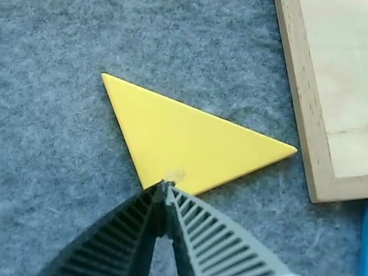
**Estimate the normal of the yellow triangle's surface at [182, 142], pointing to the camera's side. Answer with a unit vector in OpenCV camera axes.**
x=-0.02, y=-0.24, z=-0.97

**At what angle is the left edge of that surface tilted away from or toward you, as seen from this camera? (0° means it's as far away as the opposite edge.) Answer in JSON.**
{"direction": "away", "degrees": 1}

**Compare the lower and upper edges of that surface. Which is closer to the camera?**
The lower edge

